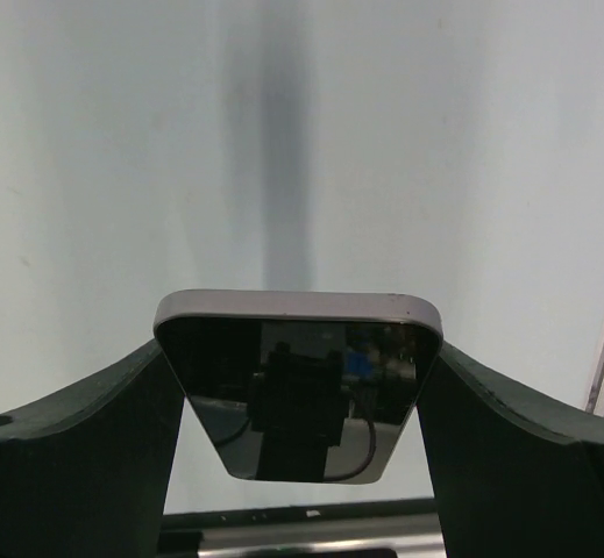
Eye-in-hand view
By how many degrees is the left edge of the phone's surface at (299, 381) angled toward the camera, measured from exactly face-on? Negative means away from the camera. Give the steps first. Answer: Normal (right, down, forward): (-0.03, 0.76, -0.64)
Result: -4
